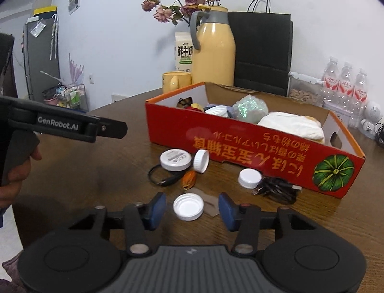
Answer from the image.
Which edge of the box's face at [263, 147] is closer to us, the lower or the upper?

upper

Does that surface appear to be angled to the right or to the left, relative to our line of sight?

left

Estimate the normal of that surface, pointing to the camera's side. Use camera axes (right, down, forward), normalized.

x=-0.46, y=0.48, z=-0.75

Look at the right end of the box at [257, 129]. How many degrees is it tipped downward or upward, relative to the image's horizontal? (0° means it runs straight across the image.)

down by 16°

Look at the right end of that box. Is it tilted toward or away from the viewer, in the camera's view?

toward

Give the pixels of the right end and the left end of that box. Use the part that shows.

[363, 166] and [145, 104]

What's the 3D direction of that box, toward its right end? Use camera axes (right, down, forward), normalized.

x=0.86, y=0.27, z=-0.44

